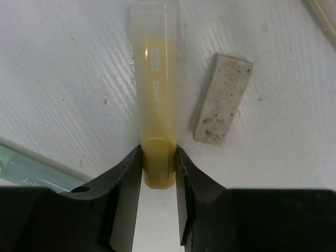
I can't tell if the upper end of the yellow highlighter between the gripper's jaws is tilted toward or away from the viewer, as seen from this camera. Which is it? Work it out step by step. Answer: Ends: upper column 150, row 1; lower column 161, row 189
Axis, lower to upper (right, down, forward): x=-0.03, y=-0.92, z=-0.39
Result: toward
